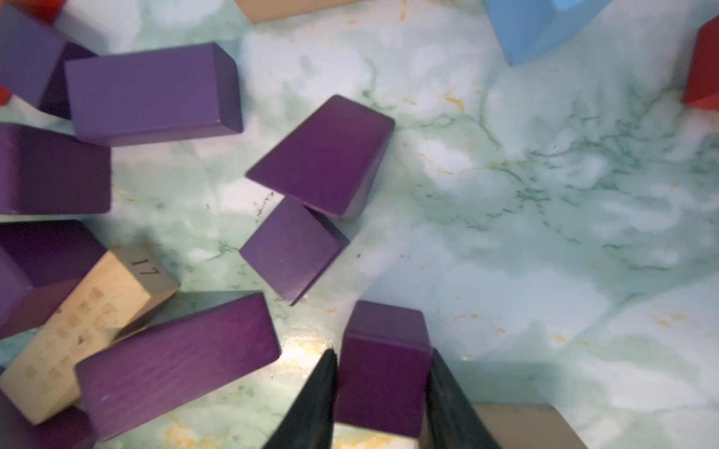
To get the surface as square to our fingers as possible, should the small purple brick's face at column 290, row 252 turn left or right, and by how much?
Turn it 1° right.
